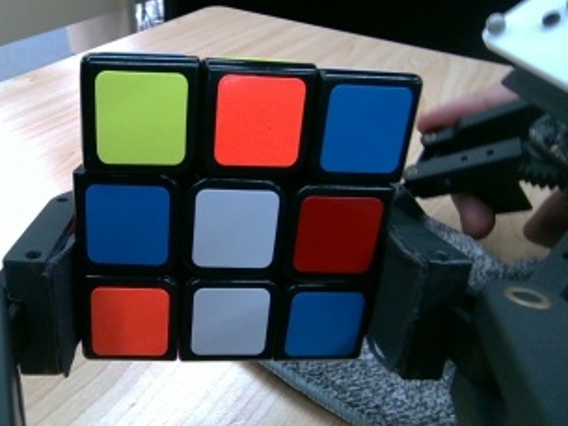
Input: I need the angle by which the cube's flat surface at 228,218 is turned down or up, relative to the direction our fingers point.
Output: 3° up
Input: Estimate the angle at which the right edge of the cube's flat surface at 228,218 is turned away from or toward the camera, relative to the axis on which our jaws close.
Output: 1° toward the camera
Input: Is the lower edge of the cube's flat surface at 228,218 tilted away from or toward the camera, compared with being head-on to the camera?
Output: away from the camera
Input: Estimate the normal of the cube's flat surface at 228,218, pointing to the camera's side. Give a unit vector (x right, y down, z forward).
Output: [0.24, 0.26, -0.93]
